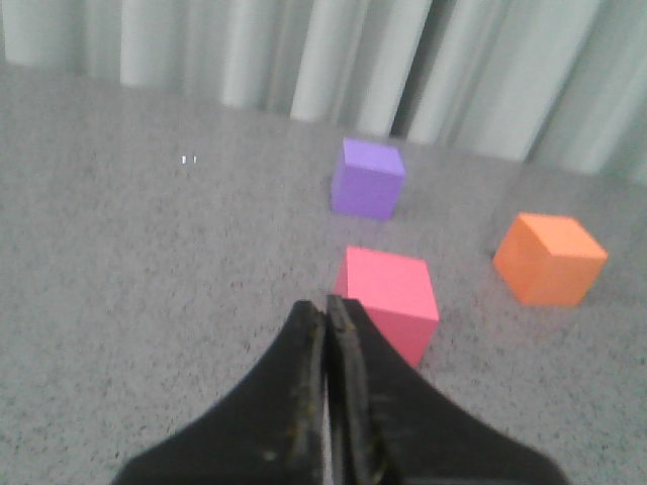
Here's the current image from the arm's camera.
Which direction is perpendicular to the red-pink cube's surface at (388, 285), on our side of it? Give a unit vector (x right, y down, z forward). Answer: (0.21, -0.78, -0.59)
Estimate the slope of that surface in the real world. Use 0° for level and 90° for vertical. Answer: 0 degrees
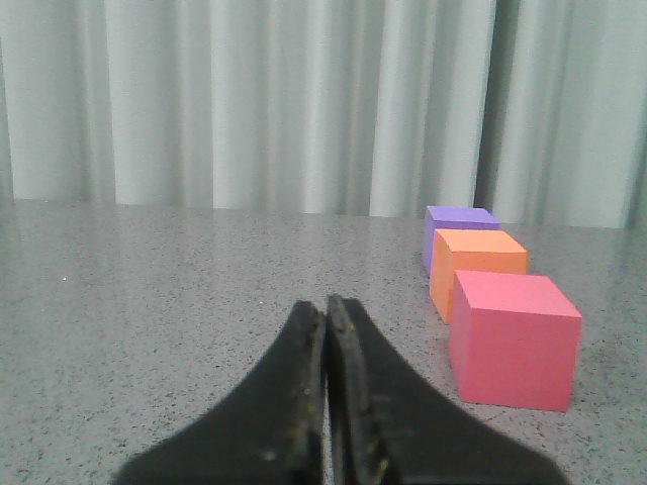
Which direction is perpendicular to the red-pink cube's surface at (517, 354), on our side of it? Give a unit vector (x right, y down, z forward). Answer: (-0.13, 0.32, -0.94)
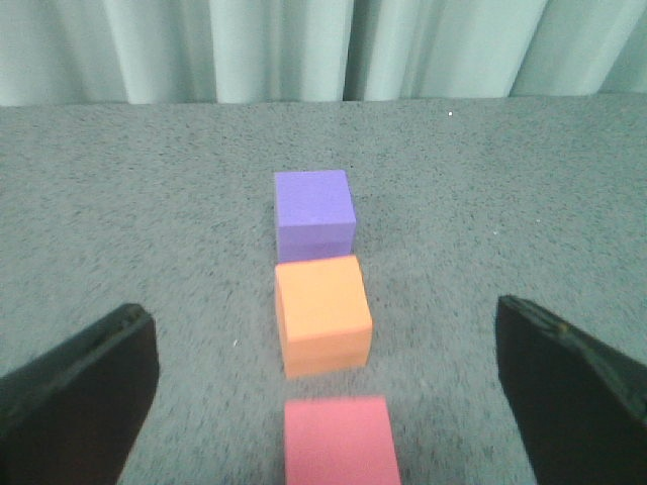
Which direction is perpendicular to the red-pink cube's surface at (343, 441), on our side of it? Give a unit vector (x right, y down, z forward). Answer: (0.06, -0.61, -0.79)
